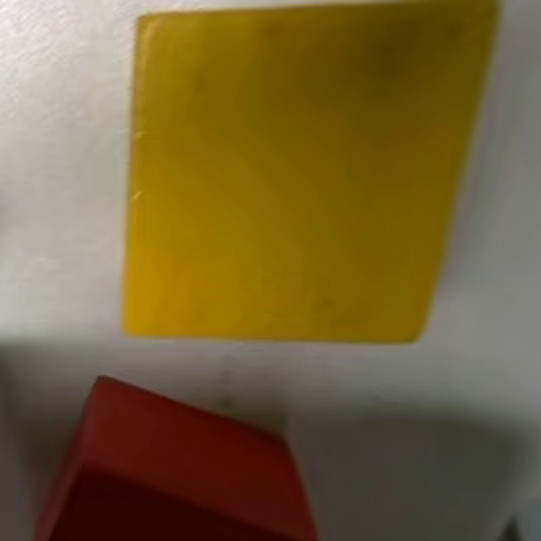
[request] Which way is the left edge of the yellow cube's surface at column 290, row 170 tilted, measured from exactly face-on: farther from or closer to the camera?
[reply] closer
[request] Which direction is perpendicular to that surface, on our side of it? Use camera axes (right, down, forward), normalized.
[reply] [0.15, 0.23, -0.96]
